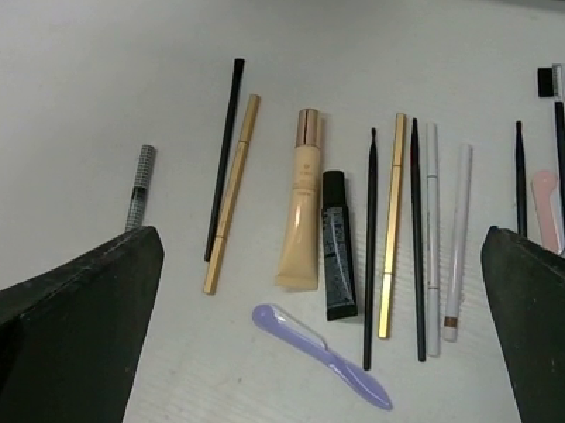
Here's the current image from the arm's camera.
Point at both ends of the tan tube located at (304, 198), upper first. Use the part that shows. (311, 109) and (297, 289)
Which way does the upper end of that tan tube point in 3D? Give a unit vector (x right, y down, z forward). [0.08, -0.97, 0.21]
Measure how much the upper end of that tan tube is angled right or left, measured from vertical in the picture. Right by 4 degrees
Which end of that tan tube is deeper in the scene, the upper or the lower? Upper
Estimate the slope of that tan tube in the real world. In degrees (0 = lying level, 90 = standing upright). 2 degrees
